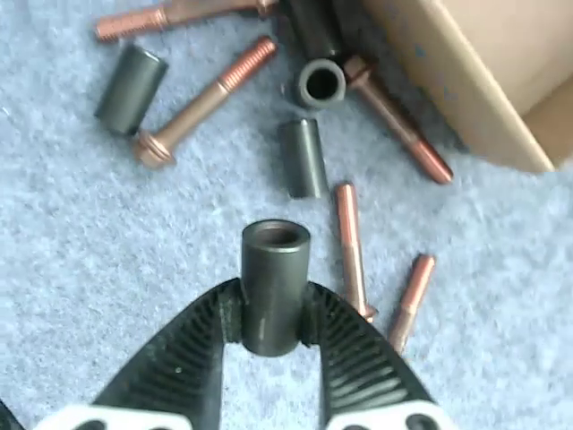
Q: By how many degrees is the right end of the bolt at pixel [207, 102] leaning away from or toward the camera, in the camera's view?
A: Toward the camera by 1°
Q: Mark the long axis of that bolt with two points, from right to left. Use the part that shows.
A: [273, 41] and [141, 162]
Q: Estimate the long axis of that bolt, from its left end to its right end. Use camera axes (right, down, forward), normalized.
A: (0.74, -0.67, -0.06)
